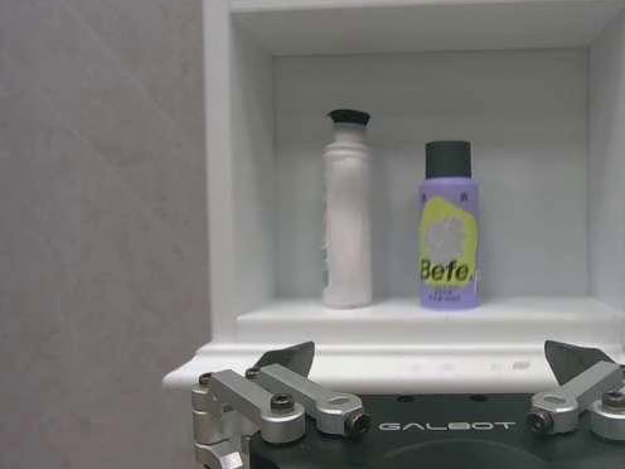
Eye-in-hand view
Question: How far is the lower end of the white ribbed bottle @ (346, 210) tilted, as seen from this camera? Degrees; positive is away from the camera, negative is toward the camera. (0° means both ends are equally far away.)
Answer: -4

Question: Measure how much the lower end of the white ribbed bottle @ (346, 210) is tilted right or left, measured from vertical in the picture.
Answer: 1° right.

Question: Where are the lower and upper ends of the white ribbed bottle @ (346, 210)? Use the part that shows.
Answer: (347, 308) and (346, 110)

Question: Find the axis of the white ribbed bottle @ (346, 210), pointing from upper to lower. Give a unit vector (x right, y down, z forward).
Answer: (0.01, 1.00, -0.02)

